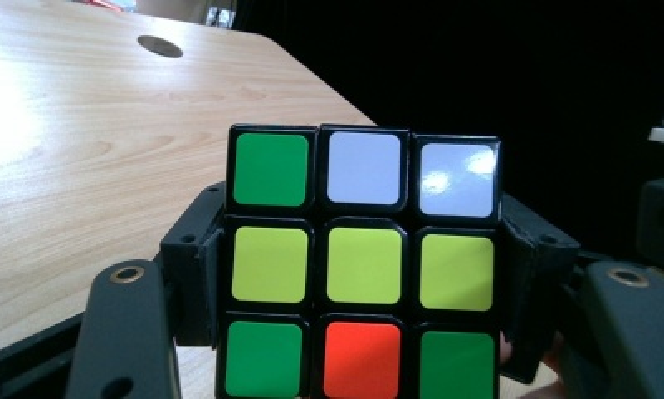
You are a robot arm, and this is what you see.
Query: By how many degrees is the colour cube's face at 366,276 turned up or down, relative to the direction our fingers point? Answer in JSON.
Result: {"direction": "up", "degrees": 24}
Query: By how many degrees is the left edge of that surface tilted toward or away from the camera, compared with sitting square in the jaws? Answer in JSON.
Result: {"direction": "away", "degrees": 4}
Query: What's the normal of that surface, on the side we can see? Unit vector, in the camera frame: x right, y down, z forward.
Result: [-0.01, -0.10, -0.99]
